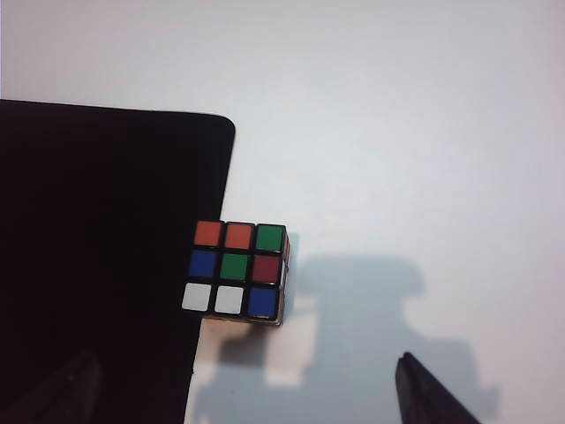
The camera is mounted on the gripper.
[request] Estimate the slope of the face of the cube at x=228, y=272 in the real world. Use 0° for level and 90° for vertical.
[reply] 1°.
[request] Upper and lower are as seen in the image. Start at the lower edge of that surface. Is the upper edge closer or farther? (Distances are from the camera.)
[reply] Farther.
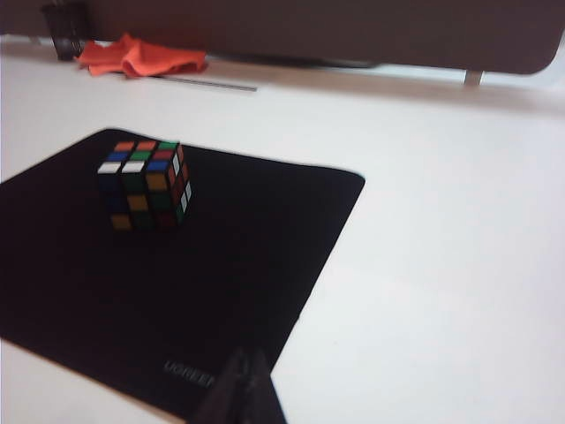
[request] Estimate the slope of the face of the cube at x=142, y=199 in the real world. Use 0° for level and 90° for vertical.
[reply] 90°.
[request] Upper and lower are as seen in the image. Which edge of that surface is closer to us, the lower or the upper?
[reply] Upper.
